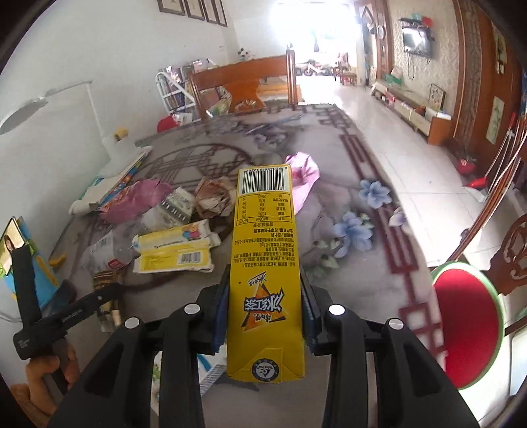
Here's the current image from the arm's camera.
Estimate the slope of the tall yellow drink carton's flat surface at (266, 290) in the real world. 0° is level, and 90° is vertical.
17 degrees
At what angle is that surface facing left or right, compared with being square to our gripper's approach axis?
Left by 8 degrees
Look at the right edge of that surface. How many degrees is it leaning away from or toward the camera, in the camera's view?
Toward by 5 degrees
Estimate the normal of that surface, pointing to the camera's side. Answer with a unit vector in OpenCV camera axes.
[-0.10, -0.45, -0.89]
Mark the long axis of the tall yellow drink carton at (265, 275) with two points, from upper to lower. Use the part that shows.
(261, 164) and (269, 383)
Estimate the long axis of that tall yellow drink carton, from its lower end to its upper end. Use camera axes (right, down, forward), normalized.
[-0.03, -0.88, 0.47]
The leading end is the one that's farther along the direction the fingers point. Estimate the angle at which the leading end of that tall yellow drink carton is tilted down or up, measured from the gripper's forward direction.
Up by 50 degrees
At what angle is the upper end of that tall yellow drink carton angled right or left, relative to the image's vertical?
Left by 2 degrees
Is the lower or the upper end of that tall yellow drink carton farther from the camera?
Upper
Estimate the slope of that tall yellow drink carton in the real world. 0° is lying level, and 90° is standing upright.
16 degrees
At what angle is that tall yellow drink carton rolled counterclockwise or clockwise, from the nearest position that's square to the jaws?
Counterclockwise by 3 degrees
